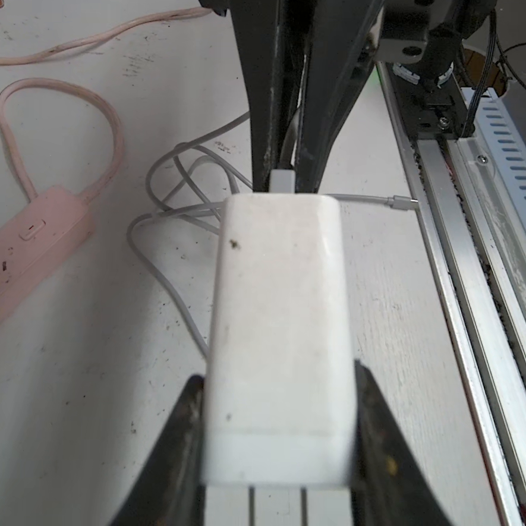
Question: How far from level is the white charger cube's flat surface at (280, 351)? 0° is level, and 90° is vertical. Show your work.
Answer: Normal (right, down, forward): x=-0.04, y=-0.29, z=-0.96
Up: x=0.02, y=-0.42, z=-0.91
Result: 9 degrees

